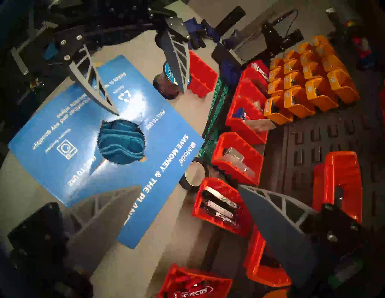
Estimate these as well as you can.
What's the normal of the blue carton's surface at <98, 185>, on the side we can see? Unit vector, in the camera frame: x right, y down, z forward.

(0.56, -0.18, -0.81)

